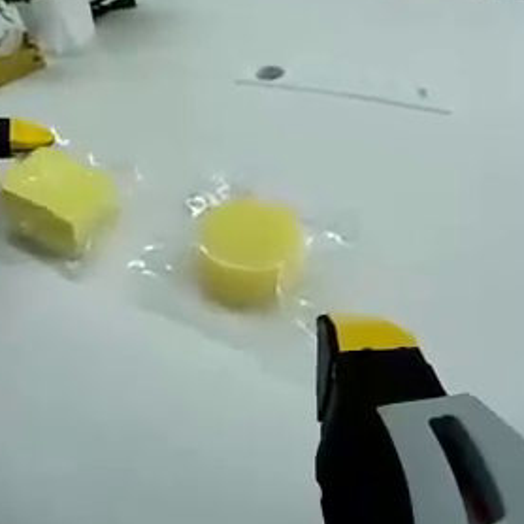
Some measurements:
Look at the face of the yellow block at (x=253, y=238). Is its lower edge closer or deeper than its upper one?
closer
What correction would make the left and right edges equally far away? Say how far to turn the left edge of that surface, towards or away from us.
turn it 6° towards us
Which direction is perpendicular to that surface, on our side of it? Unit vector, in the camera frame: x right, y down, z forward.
[-0.06, -0.55, -0.83]
